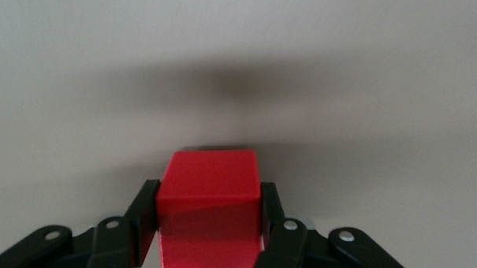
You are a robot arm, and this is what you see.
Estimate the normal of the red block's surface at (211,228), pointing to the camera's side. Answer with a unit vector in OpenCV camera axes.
[0.01, 0.33, -0.94]
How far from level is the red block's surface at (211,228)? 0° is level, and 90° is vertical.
2°
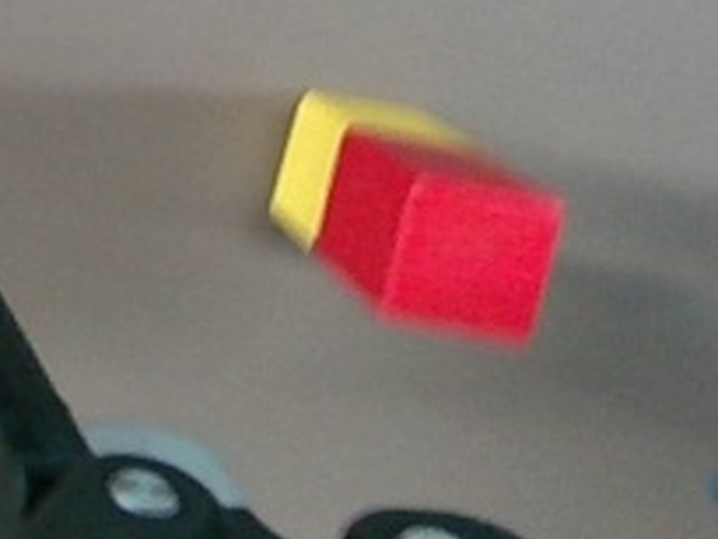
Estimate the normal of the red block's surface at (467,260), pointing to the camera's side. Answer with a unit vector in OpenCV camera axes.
[0.34, 0.41, -0.85]
